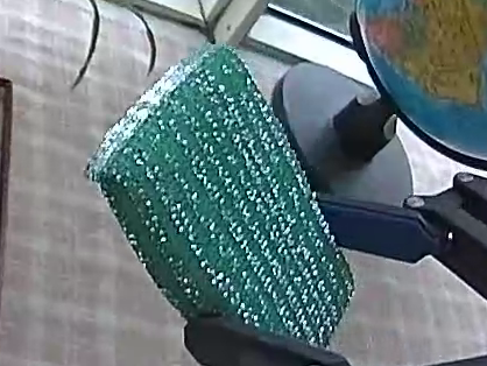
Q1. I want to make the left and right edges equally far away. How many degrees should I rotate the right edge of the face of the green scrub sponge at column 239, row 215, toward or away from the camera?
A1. turn it toward the camera by 51 deg

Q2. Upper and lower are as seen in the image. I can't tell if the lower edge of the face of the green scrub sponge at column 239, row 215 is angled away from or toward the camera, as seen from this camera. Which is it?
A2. toward the camera

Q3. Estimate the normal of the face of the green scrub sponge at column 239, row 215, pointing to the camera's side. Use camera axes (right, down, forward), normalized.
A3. x=0.76, y=-0.23, z=-0.61

